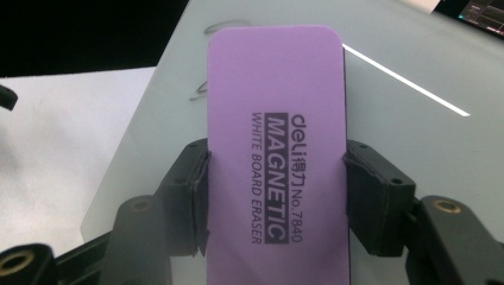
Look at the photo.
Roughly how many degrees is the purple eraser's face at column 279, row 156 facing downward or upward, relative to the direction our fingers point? 19 deg up
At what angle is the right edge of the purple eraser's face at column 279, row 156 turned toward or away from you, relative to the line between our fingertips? 6 deg toward
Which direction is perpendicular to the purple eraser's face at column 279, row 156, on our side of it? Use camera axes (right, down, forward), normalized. x=-0.09, y=-0.03, z=-1.00
